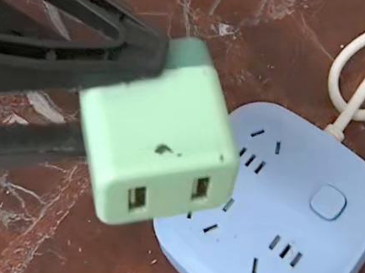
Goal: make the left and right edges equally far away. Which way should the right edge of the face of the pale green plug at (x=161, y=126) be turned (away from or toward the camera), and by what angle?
Turn it 3 deg toward the camera

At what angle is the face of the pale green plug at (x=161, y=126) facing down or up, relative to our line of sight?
33 deg up

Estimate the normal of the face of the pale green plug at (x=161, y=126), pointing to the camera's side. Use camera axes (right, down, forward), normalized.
x=0.08, y=-0.53, z=-0.84

